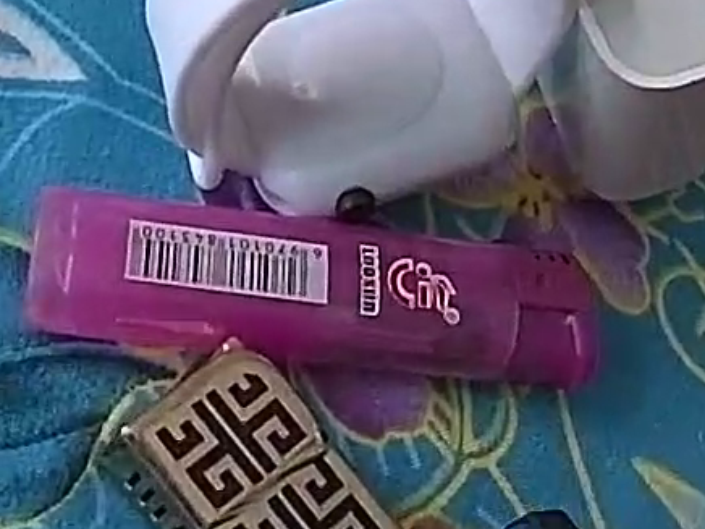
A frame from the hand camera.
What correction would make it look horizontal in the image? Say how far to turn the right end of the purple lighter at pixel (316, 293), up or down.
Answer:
Turn it up by 7 degrees.
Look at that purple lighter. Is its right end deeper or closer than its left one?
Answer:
Deeper.
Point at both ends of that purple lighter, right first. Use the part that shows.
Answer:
(600, 329) and (30, 255)
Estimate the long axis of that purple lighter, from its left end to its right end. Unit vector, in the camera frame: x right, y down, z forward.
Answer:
x=0.94, y=0.13, z=0.31
